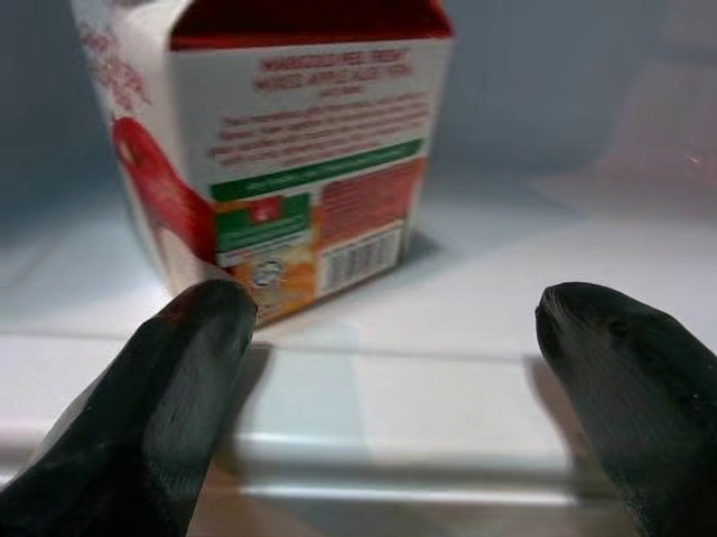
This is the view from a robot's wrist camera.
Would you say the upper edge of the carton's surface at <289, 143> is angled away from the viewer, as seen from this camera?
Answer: No
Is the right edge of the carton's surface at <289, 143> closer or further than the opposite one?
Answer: Further
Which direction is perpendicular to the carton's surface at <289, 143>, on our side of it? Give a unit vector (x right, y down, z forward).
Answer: [0.57, 0.53, -0.63]
